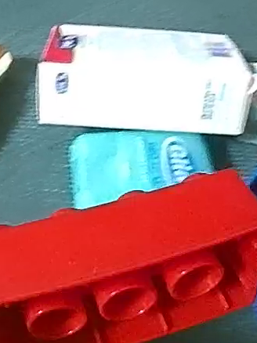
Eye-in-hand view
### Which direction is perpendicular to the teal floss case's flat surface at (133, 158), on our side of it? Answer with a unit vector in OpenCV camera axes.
x=0.06, y=-0.52, z=-0.85

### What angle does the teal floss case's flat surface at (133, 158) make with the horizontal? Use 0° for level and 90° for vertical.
1°.

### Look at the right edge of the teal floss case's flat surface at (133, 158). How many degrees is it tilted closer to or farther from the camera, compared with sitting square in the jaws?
Farther from the camera by 2°.

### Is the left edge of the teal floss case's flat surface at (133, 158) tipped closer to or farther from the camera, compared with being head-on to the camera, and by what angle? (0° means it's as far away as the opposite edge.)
Closer to the camera by 5°.

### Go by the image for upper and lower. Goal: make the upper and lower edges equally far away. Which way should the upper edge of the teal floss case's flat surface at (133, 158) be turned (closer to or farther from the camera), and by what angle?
Turn it closer to the camera by 33°.

